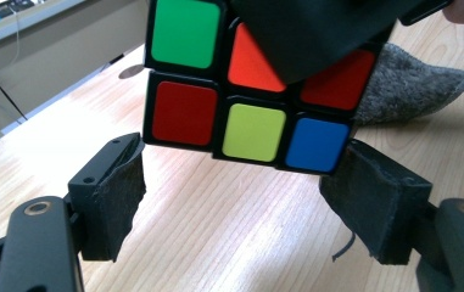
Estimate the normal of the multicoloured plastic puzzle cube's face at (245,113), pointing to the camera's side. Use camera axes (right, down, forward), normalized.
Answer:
[0.10, 0.43, -0.90]
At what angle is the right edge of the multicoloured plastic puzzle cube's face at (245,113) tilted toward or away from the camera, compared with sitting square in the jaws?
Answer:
Away from the camera by 1°.
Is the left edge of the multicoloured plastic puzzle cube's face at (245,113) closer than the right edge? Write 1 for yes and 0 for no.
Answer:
1
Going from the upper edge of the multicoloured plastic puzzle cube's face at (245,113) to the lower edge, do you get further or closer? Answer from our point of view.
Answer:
Further.
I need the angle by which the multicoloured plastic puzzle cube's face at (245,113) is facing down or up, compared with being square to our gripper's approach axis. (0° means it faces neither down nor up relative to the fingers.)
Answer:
Down by 8°.
